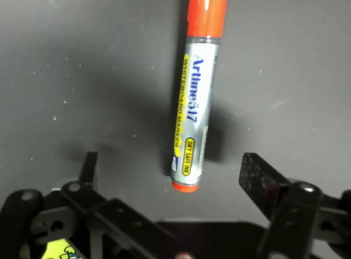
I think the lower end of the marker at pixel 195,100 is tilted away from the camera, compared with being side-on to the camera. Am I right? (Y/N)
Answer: Y
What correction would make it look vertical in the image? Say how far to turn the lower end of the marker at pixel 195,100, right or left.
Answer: Turn it right by 7°.
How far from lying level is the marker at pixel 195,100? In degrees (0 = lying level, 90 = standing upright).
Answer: 1°.
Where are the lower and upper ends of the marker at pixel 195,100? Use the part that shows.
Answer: 183,191 and 207,0
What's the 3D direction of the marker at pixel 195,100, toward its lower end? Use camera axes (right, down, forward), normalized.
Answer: x=-0.10, y=0.95, z=0.30
